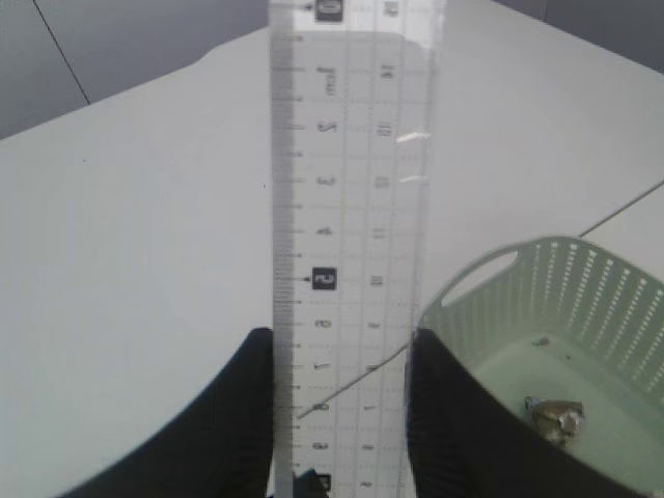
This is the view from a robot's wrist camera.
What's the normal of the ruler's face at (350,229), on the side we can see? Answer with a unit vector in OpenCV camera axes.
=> x=0.00, y=0.27, z=-0.96
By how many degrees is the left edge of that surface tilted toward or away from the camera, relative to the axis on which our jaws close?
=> 0 degrees
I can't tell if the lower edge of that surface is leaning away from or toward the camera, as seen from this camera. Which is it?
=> away
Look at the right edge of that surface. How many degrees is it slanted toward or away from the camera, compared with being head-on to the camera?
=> 2 degrees away
